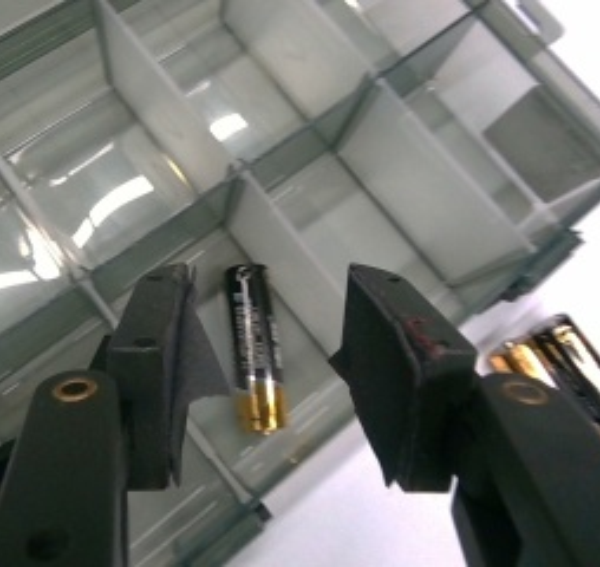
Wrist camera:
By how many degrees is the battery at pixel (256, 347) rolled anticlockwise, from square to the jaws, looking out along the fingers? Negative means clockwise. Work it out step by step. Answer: Ends: upper (247, 264); lower (265, 433)
Axis, lower to upper (right, down, forward): (-0.12, -0.98, 0.17)
Fingers: (-0.15, -0.30, 0.94)
Result: 6
